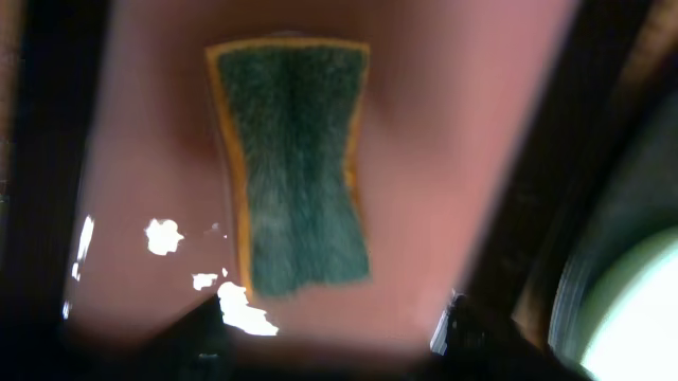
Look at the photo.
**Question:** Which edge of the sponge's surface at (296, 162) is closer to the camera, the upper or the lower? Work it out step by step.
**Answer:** Normal (right, down, forward): [0.16, 0.34, -0.93]
Result: The upper edge

